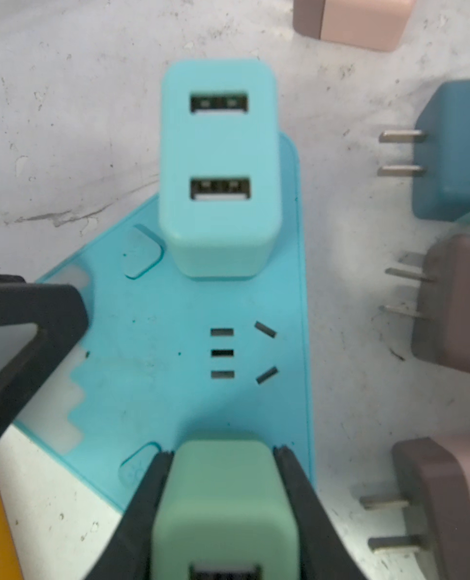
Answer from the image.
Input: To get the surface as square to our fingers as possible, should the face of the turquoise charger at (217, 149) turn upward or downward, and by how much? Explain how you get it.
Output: Normal (right, down, forward): [0.00, -0.11, -0.99]
Fingers: [-0.05, -0.47, 0.88]
Result: Turn it 34° down
